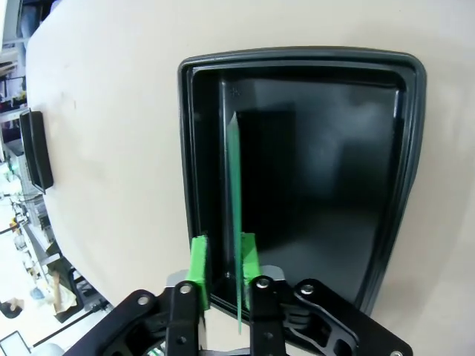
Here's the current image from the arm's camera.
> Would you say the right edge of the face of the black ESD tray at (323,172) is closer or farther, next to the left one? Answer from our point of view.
closer
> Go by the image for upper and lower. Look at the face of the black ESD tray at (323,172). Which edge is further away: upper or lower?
the lower edge
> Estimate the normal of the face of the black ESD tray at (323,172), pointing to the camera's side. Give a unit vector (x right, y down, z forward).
(-0.59, 0.26, -0.76)
